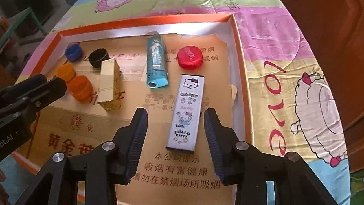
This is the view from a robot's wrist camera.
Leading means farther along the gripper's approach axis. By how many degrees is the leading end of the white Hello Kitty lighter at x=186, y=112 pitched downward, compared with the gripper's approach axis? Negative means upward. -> -38
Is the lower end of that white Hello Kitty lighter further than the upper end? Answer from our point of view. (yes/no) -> No.
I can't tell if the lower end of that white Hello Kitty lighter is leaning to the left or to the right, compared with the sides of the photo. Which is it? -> Left.
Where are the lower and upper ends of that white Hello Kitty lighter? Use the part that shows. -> x=180, y=151 and x=193, y=74
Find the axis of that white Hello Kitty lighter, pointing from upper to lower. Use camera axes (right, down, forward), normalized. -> (-0.17, 0.89, -0.43)
